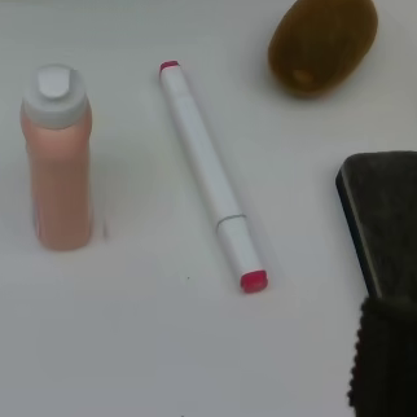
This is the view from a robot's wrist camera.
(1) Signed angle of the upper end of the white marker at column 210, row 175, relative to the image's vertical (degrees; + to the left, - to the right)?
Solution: 21
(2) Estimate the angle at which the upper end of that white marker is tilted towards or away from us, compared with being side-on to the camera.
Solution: Away by 30 deg
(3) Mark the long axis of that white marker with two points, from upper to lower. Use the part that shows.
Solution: column 166, row 62 and column 256, row 292
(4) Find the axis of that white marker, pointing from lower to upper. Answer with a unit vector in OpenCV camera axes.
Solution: x=-0.30, y=-0.83, z=0.46
